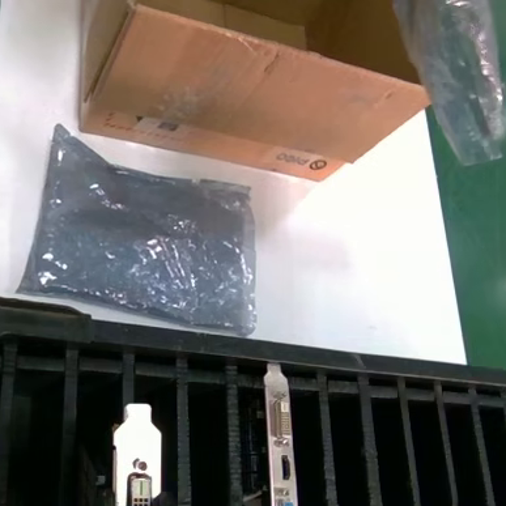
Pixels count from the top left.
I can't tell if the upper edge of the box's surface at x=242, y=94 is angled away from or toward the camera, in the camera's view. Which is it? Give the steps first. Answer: Normal (right, down, forward): (0.06, 0.93, -0.37)
Result: toward
